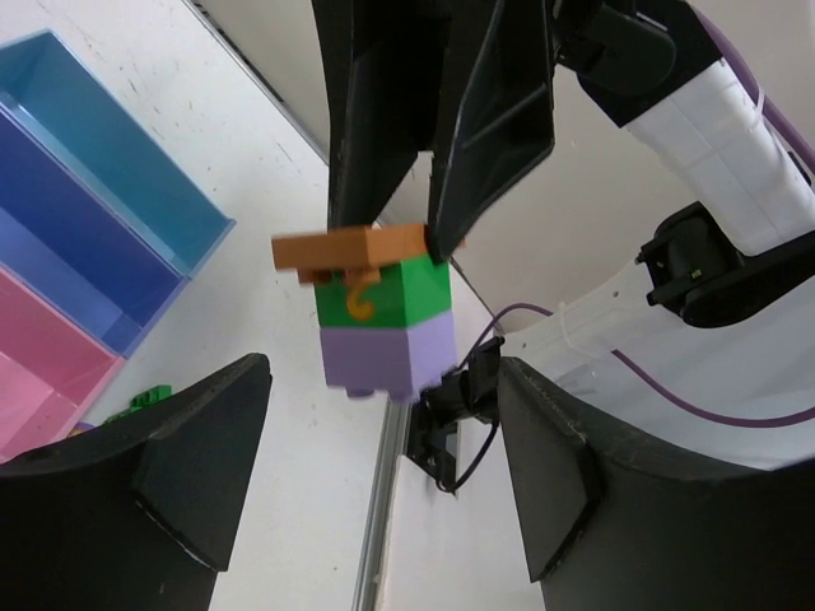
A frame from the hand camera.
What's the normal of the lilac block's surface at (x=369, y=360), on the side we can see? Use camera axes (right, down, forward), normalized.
(-0.43, 0.23, -0.87)
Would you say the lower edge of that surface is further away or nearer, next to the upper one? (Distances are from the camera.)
further away
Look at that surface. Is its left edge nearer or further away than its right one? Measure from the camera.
further away
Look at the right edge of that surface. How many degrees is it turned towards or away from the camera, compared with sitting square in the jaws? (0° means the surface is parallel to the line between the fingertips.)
26° towards the camera
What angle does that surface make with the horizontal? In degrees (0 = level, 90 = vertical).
90°
